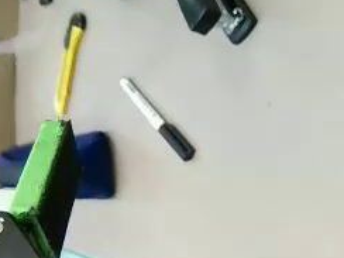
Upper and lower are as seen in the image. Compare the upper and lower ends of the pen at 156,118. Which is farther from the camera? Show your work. Ends: lower 191,158; upper 121,79
Axis, upper to lower (right, down, forward): (0.52, 0.57, -0.64)
Result: Upper
